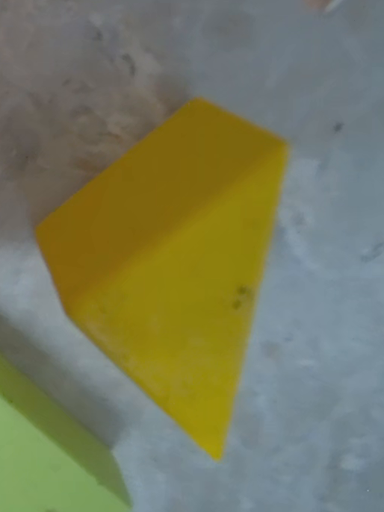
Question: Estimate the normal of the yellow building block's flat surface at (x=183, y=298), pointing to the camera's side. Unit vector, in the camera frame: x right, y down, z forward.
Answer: (0.38, 0.48, -0.79)

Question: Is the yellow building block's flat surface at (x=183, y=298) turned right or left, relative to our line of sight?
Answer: right

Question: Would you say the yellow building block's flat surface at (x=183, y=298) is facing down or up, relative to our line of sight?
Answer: down

